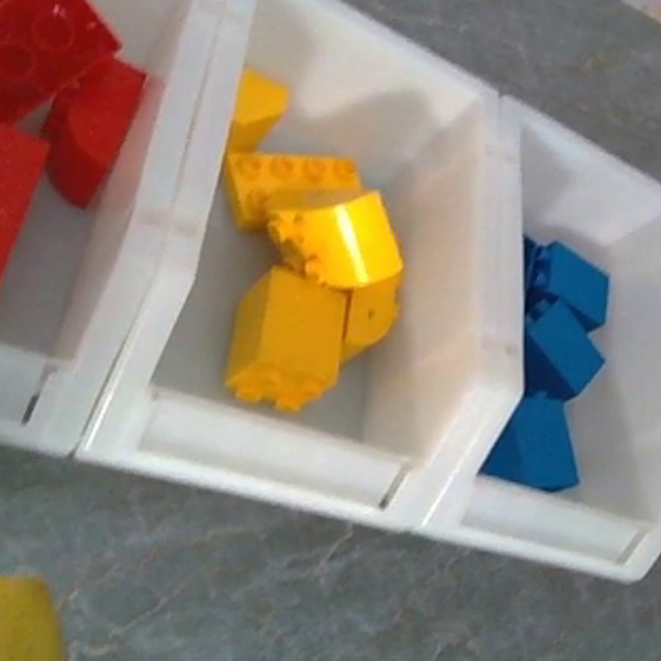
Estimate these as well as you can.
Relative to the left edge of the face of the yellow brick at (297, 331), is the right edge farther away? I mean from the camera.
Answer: Yes.
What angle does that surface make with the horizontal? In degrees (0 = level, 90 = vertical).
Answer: 2 deg.
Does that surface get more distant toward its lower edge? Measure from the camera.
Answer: No.
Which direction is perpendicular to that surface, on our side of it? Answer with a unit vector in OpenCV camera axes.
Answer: (0.46, -0.35, -0.82)
